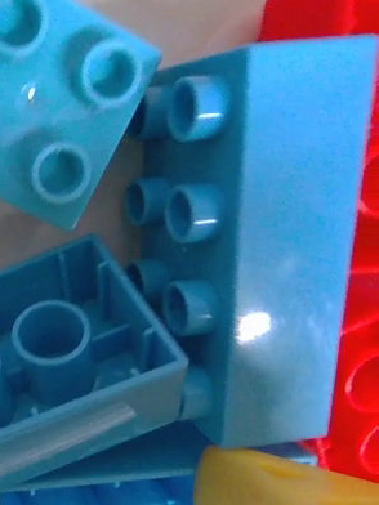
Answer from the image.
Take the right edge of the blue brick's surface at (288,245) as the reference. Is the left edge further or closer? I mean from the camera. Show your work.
Normal (right, down, forward): (0.50, 0.21, -0.84)
Result: Closer.
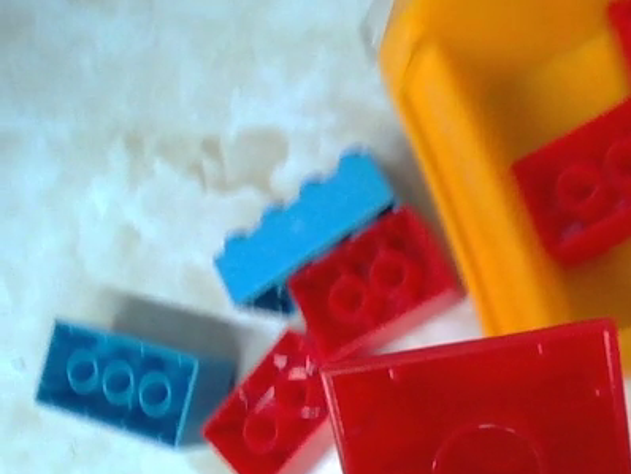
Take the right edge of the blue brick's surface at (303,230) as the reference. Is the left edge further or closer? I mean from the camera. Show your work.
Normal (right, down, forward): (-0.49, -0.22, -0.84)
Result: Further.
